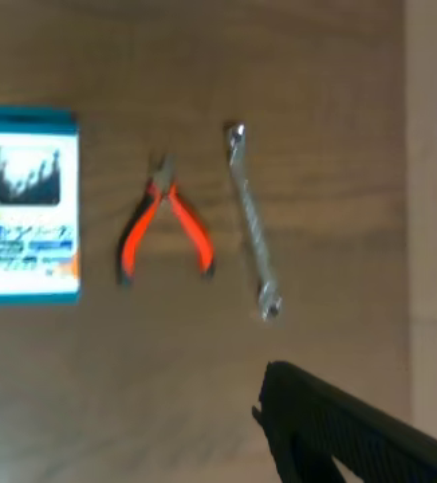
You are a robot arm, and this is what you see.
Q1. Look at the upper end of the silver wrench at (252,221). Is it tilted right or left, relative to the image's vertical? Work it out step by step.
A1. Ends: upper (227,126); lower (277,318)
Result: left

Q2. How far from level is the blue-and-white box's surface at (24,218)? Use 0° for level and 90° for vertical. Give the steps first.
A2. Normal (right, down, forward): [0.51, 0.00, -0.86]
Up: [0.52, 0.00, -0.85]
Result: 1 deg

